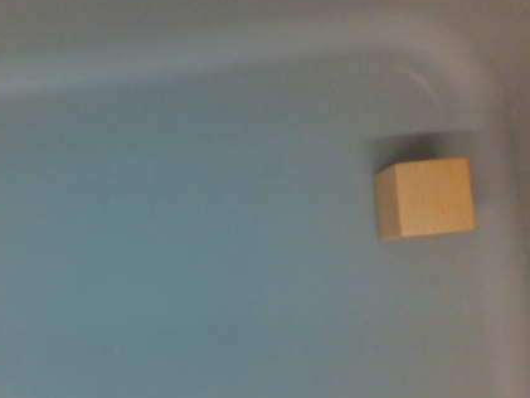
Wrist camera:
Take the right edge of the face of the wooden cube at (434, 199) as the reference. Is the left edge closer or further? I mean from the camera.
closer
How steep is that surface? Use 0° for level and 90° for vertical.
1°
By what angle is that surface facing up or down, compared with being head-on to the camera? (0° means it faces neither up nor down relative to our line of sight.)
6° up
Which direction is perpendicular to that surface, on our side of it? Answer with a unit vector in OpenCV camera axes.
x=0.14, y=-0.11, z=-0.98
